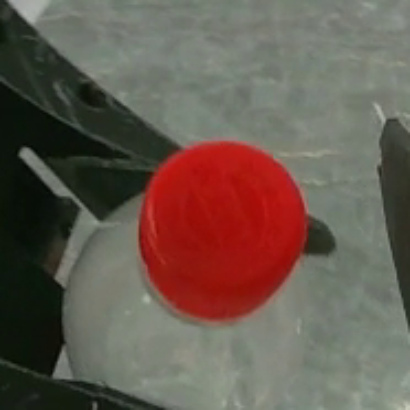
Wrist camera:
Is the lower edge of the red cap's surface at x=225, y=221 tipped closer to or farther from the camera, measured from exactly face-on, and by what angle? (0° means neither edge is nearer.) closer by 15 deg
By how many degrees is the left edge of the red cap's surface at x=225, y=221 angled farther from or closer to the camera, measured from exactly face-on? closer by 3 deg
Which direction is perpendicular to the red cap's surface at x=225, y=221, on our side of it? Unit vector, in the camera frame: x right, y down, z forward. x=0.03, y=-0.28, z=-0.96
